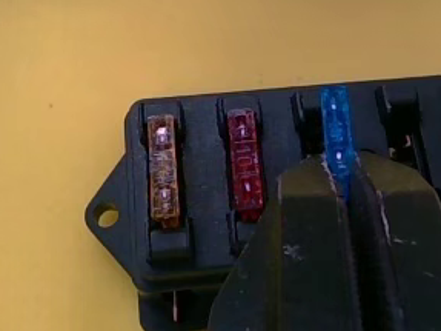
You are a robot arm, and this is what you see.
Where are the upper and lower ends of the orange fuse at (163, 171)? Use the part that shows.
(159, 115) and (167, 228)
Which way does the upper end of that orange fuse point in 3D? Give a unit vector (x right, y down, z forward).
(-0.11, -0.89, 0.45)
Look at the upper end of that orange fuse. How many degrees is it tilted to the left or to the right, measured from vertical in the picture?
left by 4 degrees
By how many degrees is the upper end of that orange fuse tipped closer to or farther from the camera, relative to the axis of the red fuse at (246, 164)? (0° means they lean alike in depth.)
farther by 7 degrees
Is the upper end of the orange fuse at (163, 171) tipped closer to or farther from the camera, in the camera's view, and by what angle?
farther by 27 degrees
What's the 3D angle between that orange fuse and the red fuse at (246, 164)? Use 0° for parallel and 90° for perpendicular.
7 degrees
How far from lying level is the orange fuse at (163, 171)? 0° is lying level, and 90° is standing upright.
9 degrees
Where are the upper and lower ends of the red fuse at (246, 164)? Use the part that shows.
(240, 109) and (252, 221)
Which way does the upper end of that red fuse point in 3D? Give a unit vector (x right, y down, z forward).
(-0.08, -0.94, 0.34)
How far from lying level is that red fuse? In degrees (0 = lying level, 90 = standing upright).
1 degree
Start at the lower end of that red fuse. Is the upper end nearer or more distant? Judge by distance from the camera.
more distant
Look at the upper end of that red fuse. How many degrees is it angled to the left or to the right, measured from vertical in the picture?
left by 6 degrees
